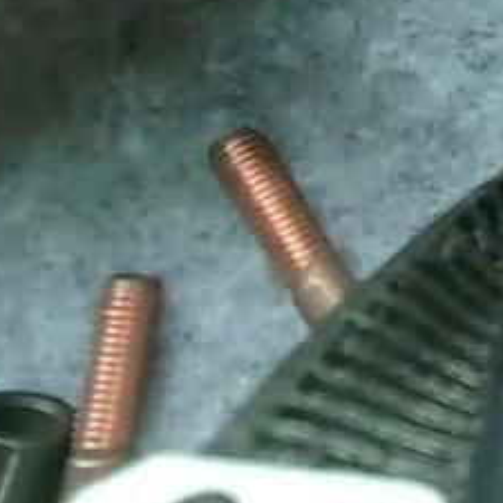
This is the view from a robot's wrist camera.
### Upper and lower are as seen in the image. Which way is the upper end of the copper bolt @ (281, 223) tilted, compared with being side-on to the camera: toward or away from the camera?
away

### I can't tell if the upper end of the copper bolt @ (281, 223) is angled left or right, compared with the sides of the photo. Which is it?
left

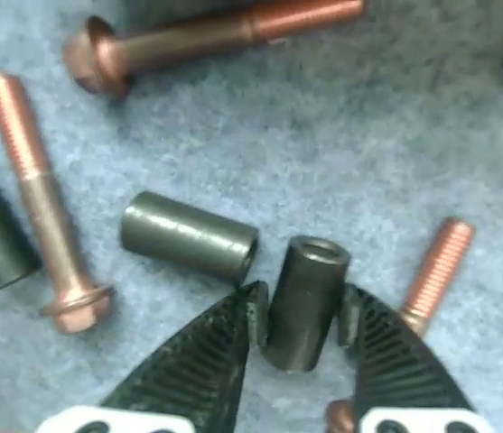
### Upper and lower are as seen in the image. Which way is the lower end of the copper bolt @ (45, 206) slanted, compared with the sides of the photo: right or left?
right

